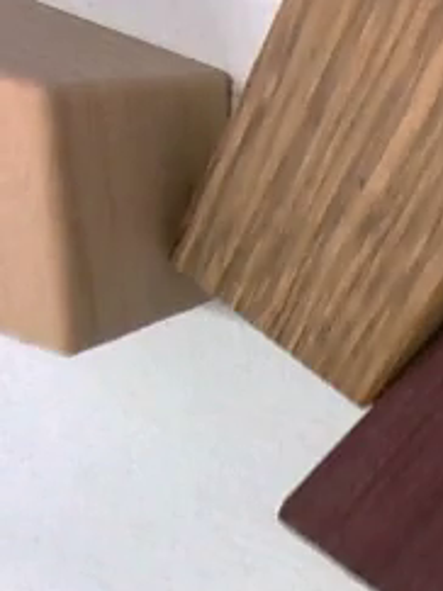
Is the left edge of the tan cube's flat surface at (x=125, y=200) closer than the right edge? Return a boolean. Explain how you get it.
Normal (right, down, forward): [0.81, 0.22, -0.55]
Result: true
